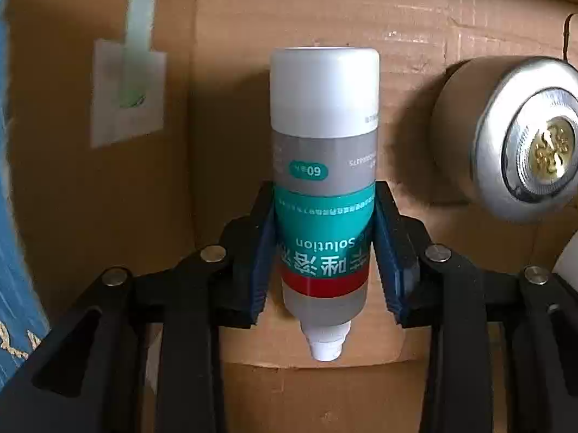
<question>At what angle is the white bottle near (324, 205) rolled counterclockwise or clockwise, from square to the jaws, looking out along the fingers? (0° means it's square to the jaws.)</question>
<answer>1° counterclockwise</answer>
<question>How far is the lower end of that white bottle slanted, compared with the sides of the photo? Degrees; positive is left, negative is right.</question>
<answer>0</answer>
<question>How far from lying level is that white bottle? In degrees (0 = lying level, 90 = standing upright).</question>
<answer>4°</answer>
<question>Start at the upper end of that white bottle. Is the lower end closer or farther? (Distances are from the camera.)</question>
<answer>Farther</answer>
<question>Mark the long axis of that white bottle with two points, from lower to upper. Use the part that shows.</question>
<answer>(325, 361) and (323, 46)</answer>
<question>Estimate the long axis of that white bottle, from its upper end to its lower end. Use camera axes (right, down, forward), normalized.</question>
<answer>x=0.04, y=0.87, z=0.50</answer>
